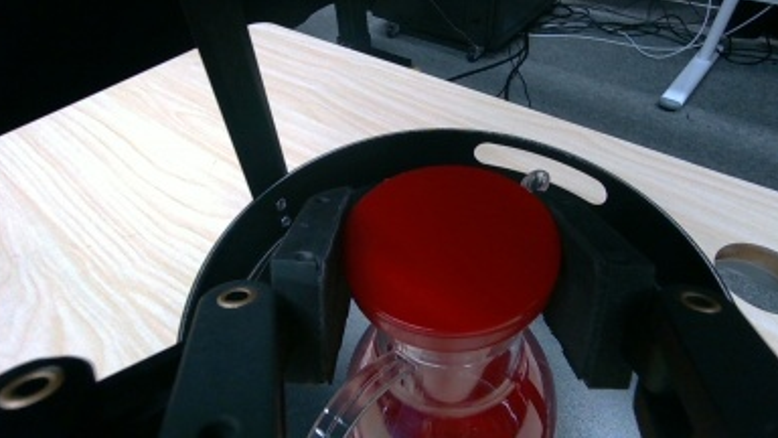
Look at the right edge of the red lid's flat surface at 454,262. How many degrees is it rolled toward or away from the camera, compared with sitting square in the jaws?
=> 3 degrees toward.
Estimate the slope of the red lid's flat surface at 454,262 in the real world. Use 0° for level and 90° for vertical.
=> 1 degree.
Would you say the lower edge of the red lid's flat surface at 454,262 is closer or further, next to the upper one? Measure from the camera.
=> Closer.
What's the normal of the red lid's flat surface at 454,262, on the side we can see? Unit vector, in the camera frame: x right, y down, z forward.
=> x=-0.06, y=-0.67, z=-0.74
